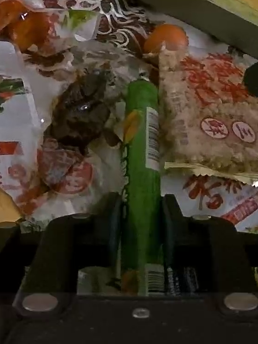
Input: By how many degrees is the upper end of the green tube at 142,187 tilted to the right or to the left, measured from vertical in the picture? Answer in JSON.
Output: {"direction": "right", "degrees": 1}
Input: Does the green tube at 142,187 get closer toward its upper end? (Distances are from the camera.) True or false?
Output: False
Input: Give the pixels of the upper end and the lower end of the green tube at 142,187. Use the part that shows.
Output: 143,79 and 140,294
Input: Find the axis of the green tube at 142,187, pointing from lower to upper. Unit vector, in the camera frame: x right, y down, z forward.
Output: x=0.03, y=-0.85, z=0.52
